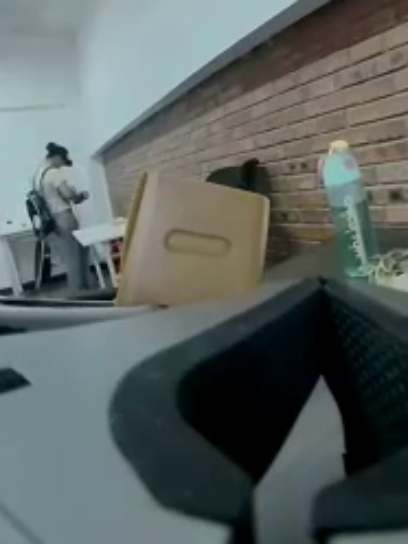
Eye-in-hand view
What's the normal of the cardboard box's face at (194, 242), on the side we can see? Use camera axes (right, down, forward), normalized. (0.18, 0.18, -0.97)
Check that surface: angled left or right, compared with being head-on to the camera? right
